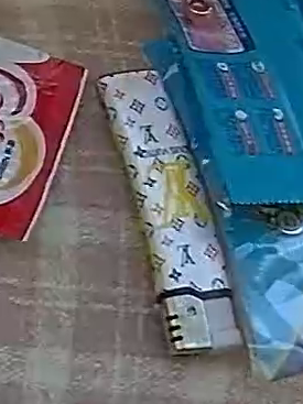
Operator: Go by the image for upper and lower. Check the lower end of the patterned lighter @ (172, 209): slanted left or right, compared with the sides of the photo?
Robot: right
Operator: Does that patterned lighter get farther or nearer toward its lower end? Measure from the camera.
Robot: nearer
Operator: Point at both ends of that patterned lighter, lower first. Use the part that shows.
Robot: (204, 353) and (124, 69)
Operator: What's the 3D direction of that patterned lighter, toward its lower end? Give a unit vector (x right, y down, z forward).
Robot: (0.26, 0.91, -0.31)
